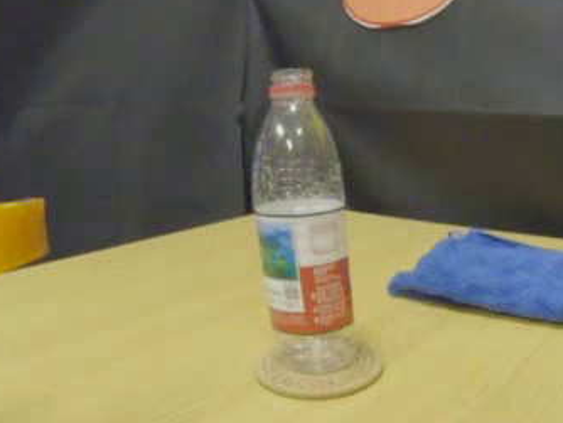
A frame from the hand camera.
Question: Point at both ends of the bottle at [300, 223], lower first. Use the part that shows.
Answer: [320, 375] and [294, 69]

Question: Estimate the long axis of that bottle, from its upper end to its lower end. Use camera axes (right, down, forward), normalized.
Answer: (0.07, 1.00, 0.04)

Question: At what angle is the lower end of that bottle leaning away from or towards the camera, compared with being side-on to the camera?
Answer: 4° away

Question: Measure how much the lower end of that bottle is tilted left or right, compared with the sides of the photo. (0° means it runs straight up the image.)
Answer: 5° right

